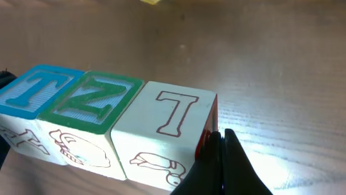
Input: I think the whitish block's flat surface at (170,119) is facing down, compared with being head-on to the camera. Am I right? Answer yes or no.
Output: No
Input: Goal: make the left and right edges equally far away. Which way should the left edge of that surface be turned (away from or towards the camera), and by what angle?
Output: Turn it 8 deg towards the camera
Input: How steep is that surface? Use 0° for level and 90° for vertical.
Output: 58 deg
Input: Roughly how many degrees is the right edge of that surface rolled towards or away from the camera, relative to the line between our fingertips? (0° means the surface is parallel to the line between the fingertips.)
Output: 1 deg away
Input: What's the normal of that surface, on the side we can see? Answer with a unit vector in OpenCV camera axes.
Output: (-0.09, -0.71, -0.70)
